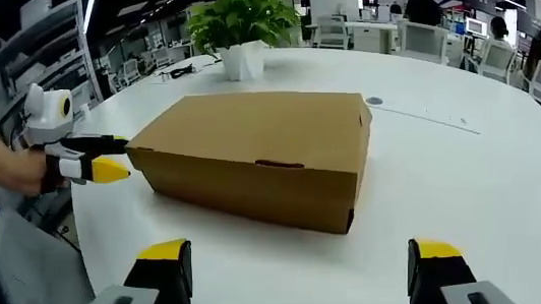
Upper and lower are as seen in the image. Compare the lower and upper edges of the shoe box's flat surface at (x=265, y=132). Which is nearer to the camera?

the lower edge

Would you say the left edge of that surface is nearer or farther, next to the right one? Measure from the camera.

farther

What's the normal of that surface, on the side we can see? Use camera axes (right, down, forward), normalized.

x=-0.18, y=-0.79, z=-0.58

